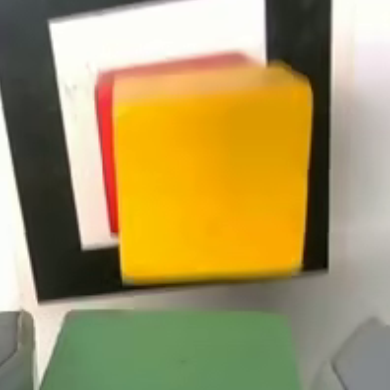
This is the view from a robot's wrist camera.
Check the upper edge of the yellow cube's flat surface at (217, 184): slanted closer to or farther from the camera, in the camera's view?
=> Closer
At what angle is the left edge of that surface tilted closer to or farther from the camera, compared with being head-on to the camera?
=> Closer by 5°
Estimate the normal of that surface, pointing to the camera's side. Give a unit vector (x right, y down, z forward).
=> [0.07, 0.28, -0.96]
